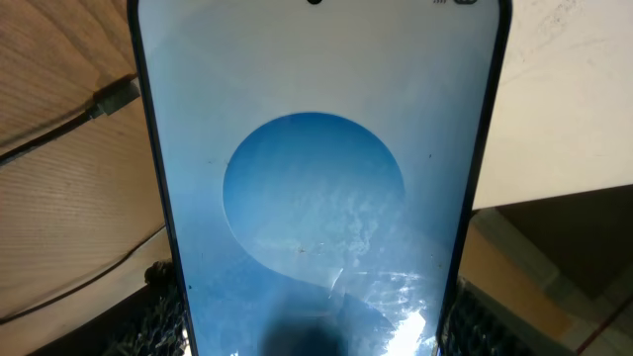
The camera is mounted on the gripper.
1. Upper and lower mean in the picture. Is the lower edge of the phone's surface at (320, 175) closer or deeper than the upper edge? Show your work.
Normal (right, down, forward): x=-0.01, y=0.36, z=-0.93
Result: Deeper
